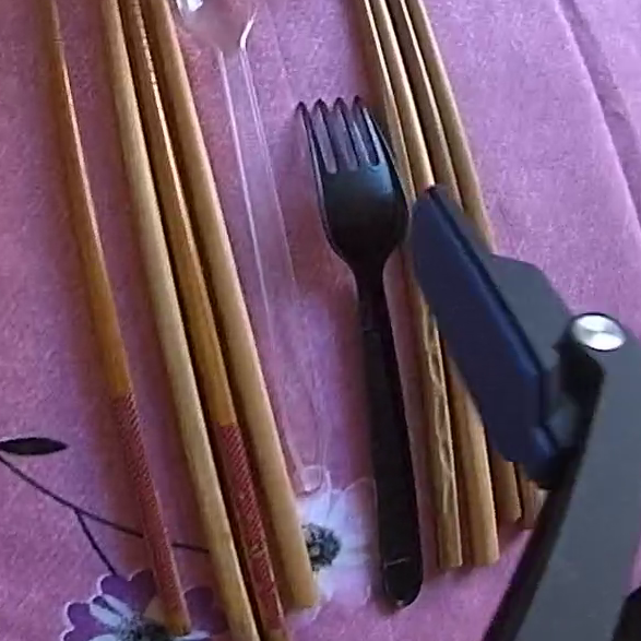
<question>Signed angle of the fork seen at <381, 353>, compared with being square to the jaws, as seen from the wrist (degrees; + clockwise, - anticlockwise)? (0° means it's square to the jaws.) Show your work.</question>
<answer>Ends: upper <342, 96>; lower <402, 605>
Axis, lower to upper (right, down, forward): [-0.14, -0.98, -0.11]
Fingers: [-0.17, -0.65, 0.74]
Result: -8</answer>
